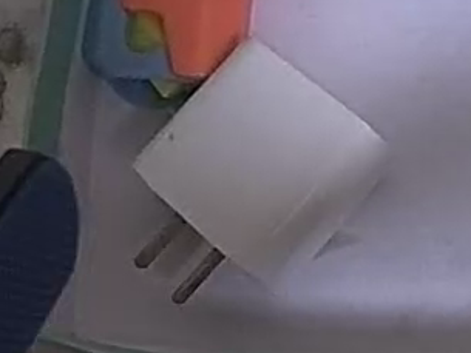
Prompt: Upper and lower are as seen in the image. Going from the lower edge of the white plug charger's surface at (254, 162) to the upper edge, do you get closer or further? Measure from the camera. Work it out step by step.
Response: Normal (right, down, forward): (-0.21, -0.27, -0.94)
Result: further

